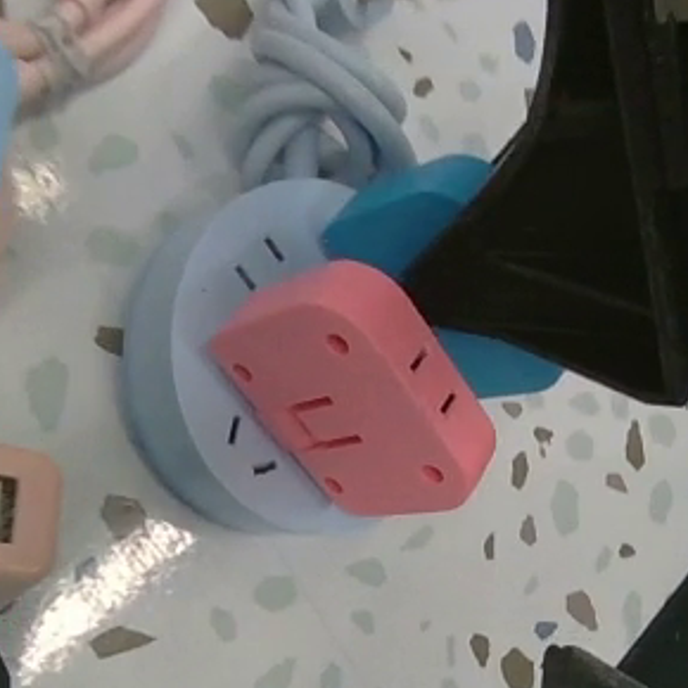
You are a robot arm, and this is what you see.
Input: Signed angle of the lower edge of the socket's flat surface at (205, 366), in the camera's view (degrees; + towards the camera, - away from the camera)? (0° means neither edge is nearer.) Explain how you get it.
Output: Normal (right, down, forward): (0.62, -0.09, -0.78)
Result: 5
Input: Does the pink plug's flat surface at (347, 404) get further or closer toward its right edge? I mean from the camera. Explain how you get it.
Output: Normal (right, down, forward): (-0.49, 0.64, -0.59)
Result: Closer
